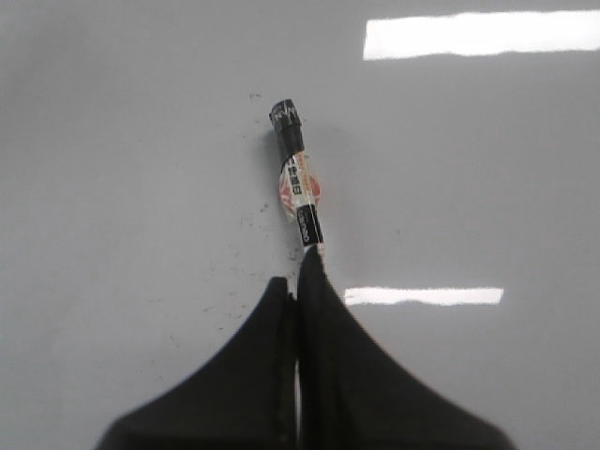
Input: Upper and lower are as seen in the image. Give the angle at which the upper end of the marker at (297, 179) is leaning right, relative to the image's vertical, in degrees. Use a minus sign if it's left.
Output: -12
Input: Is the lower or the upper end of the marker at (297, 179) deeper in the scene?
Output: Upper.
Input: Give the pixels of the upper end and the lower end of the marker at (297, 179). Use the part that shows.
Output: (281, 100) and (312, 255)
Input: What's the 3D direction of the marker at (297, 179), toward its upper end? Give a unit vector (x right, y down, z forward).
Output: (-0.19, -0.97, 0.16)
